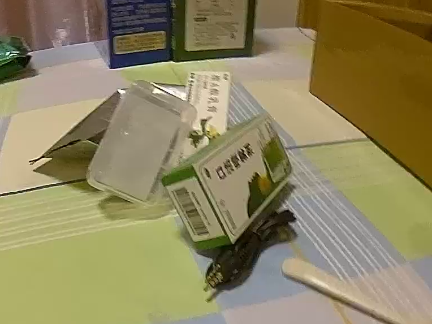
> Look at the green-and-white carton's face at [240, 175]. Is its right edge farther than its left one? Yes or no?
yes
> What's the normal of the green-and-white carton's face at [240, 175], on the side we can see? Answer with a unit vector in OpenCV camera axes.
x=0.76, y=-0.27, z=-0.60
